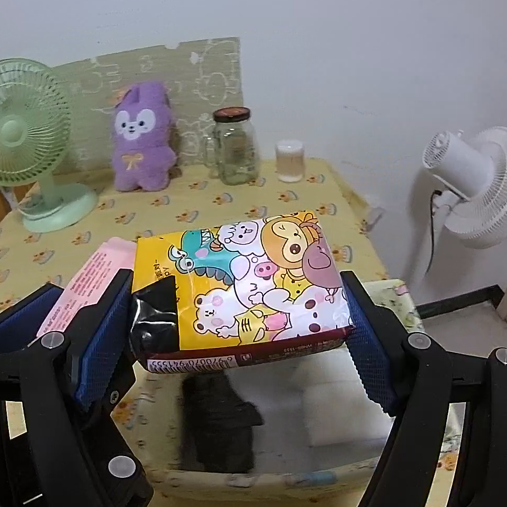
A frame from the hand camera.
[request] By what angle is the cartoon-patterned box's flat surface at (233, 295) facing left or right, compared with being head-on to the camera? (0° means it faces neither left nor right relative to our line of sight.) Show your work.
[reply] Normal (right, down, forward): x=-0.05, y=-0.44, z=-0.90
Result: Left by 6°.
